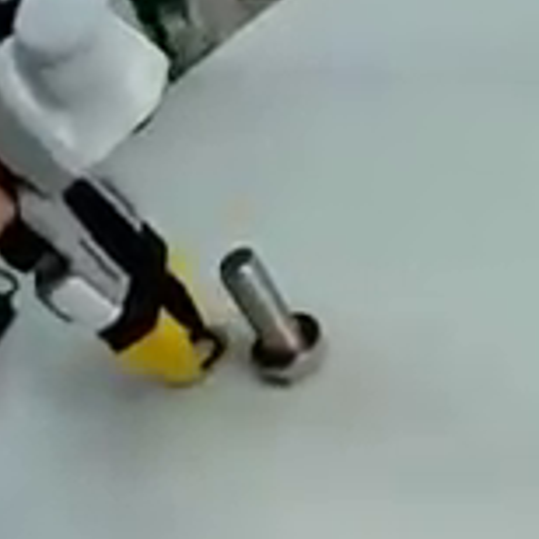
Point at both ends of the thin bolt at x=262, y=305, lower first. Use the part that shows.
x=294, y=358 and x=231, y=252

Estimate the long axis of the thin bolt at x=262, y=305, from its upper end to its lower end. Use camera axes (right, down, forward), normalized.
x=0.43, y=0.76, z=0.49

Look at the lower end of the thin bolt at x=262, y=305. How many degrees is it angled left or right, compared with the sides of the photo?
31 degrees right

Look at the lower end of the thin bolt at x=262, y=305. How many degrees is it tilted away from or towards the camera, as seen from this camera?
32 degrees away from the camera

